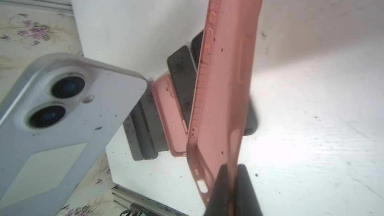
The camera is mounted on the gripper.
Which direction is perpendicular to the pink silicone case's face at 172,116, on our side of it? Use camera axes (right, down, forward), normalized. x=-0.75, y=0.26, z=-0.61
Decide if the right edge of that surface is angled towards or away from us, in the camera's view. Towards us.
